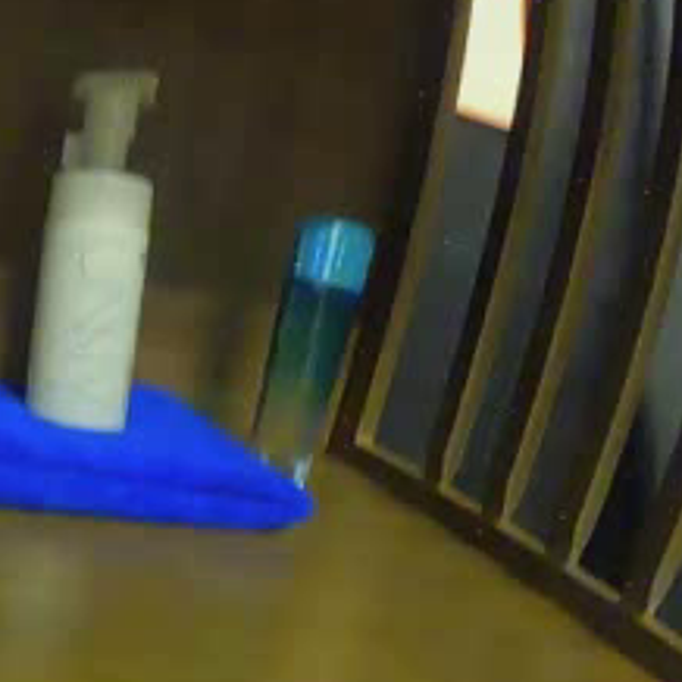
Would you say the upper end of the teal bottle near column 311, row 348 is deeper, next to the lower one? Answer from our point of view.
nope
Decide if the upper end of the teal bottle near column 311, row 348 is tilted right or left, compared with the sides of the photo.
right
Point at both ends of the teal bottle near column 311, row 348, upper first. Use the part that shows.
column 342, row 215 and column 276, row 481
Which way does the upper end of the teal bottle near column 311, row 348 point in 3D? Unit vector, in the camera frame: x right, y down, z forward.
x=0.24, y=-0.95, z=-0.18
